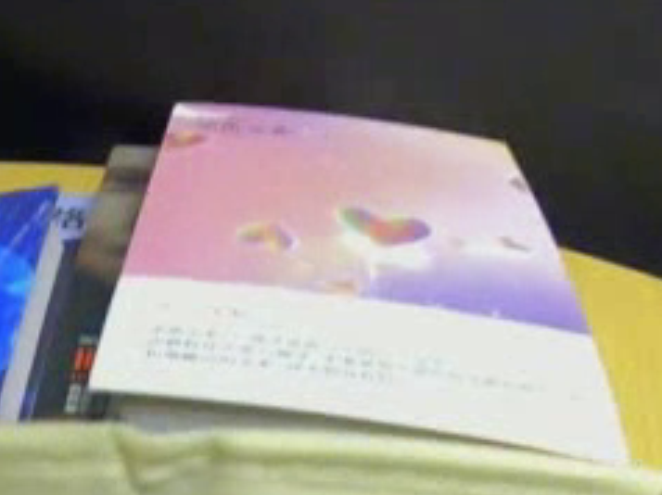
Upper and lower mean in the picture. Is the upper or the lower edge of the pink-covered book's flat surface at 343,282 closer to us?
lower
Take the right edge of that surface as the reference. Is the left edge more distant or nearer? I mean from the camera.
nearer
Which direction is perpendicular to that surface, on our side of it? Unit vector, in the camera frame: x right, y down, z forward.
x=0.09, y=-0.86, z=-0.51
